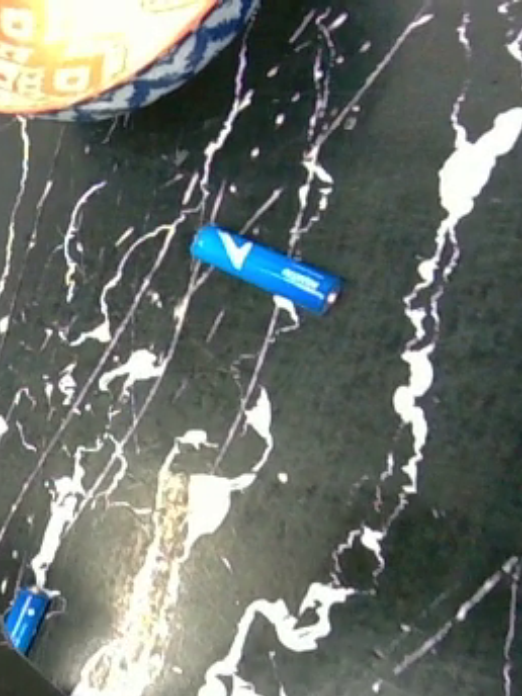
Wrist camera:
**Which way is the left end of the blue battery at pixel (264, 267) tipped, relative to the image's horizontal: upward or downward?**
Up

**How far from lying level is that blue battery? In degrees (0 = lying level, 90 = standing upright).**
2°

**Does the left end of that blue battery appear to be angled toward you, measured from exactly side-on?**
No

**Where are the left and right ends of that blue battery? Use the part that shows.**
(195, 238) and (335, 298)

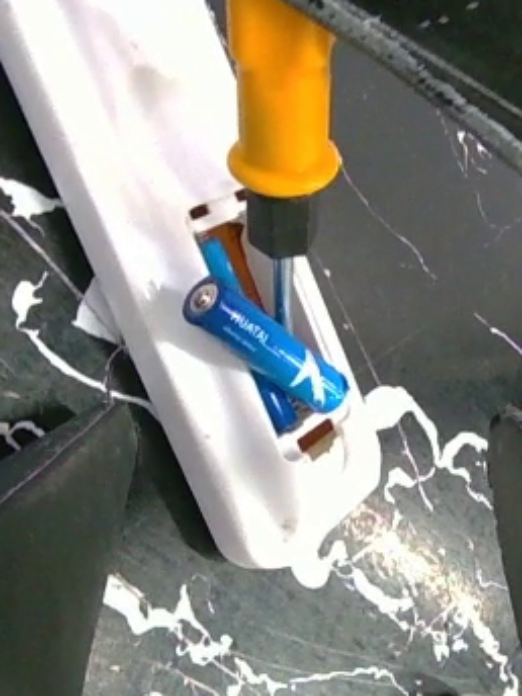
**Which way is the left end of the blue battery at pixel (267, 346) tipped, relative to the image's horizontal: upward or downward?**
Up

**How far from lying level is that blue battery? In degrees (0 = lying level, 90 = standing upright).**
8°

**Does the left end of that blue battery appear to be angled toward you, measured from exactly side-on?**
Yes

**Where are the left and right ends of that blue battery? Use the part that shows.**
(193, 288) and (340, 404)

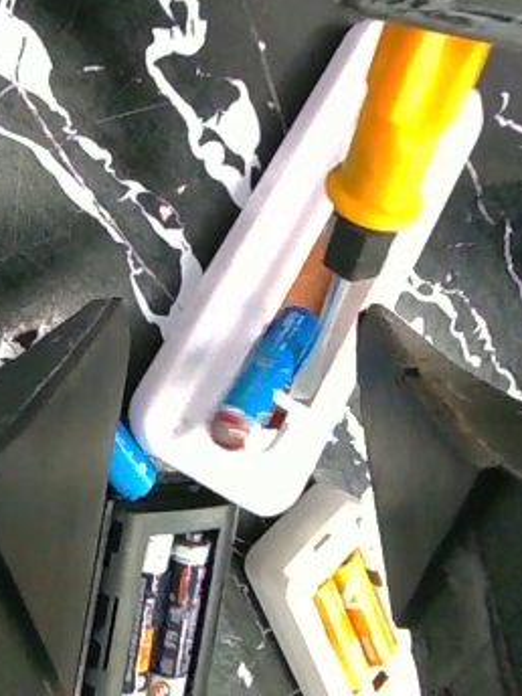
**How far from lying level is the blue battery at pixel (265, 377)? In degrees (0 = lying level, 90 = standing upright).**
5°

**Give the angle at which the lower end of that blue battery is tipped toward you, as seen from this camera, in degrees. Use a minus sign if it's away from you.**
5

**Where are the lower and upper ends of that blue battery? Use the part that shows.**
(220, 445) and (308, 310)

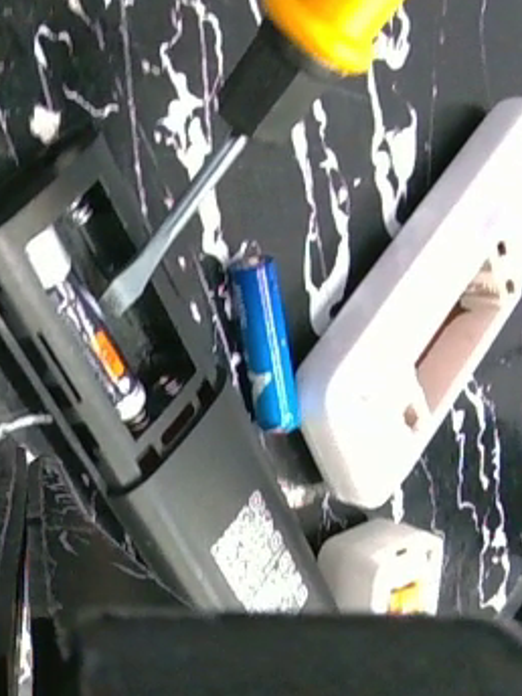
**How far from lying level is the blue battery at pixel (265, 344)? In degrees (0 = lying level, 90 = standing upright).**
2°

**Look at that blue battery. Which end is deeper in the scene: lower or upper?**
Lower

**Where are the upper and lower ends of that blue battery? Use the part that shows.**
(249, 257) and (280, 433)

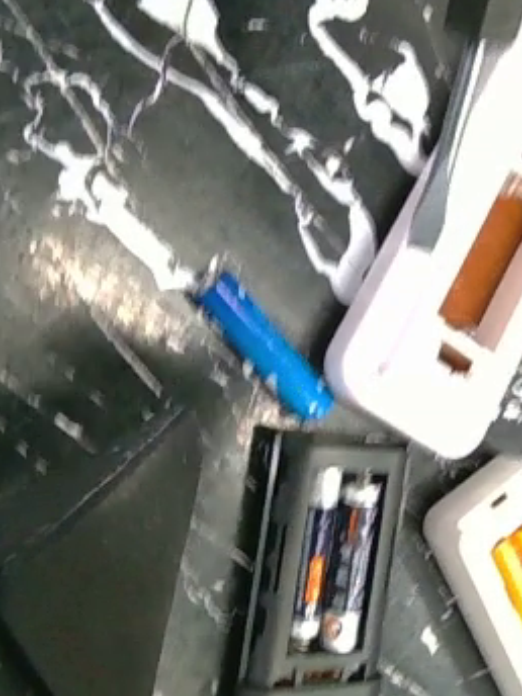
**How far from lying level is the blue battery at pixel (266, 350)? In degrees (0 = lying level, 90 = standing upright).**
2°

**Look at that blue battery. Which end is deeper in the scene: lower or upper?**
Lower

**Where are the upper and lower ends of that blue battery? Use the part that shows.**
(208, 282) and (323, 416)

